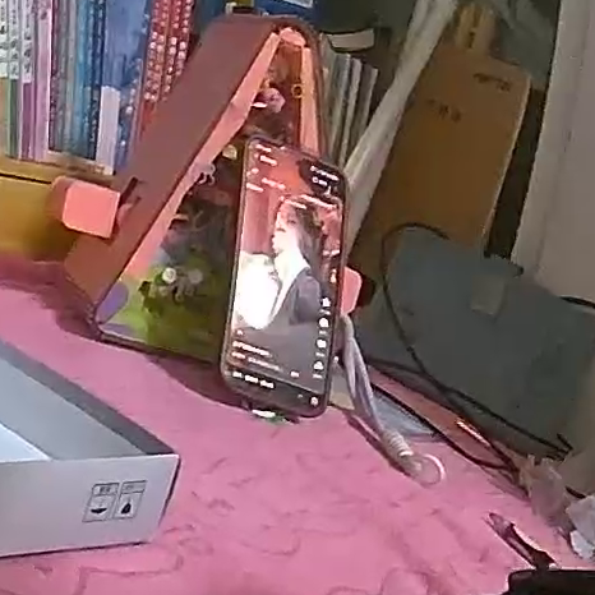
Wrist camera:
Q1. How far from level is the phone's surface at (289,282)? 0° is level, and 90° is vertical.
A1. 65 deg

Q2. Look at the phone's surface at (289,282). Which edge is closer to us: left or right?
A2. the left edge

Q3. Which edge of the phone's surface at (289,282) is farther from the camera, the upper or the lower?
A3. the upper edge

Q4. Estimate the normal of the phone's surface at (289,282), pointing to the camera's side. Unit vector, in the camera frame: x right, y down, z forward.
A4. x=0.53, y=-0.17, z=-0.83

